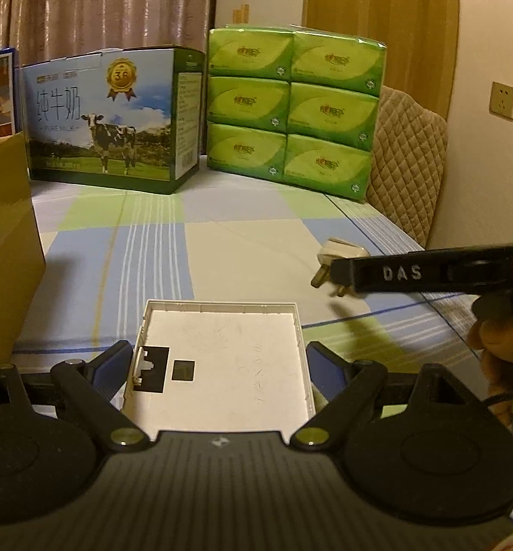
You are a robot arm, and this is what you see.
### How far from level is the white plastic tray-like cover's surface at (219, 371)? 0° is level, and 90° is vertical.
9°

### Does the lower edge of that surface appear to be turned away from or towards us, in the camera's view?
towards

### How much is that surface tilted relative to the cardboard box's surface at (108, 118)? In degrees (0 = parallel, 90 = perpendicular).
82°

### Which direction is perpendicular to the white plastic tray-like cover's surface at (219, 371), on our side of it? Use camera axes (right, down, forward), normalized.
(0.04, -0.72, -0.69)

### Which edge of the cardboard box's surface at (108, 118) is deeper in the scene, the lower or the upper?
lower

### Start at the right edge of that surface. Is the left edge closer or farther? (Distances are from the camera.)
farther

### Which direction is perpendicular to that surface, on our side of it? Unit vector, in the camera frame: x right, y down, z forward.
(-0.16, 0.56, -0.81)

